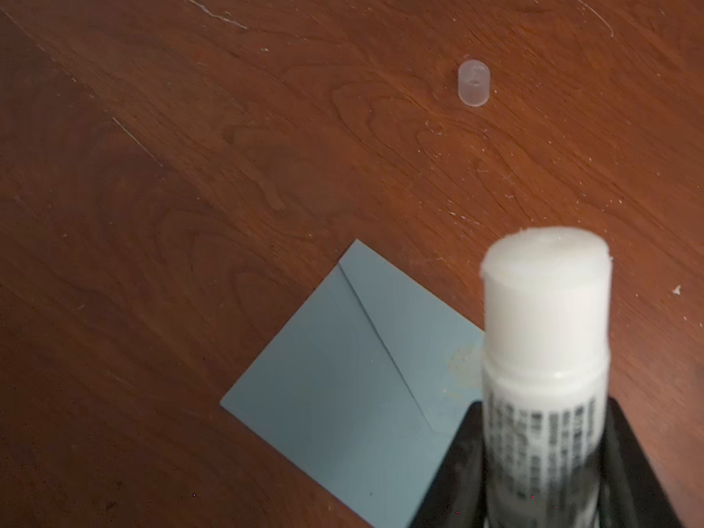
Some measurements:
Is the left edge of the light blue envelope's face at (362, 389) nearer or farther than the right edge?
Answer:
farther
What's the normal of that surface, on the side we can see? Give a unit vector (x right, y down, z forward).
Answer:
x=-0.26, y=-0.25, z=-0.93
